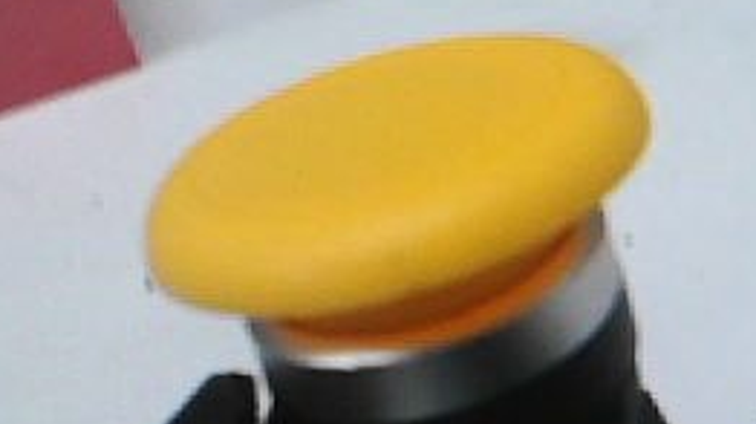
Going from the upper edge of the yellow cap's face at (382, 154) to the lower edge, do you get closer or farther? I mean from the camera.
Closer
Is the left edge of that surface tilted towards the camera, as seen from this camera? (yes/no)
No
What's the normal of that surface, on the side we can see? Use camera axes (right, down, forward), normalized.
(-0.25, -0.84, -0.48)
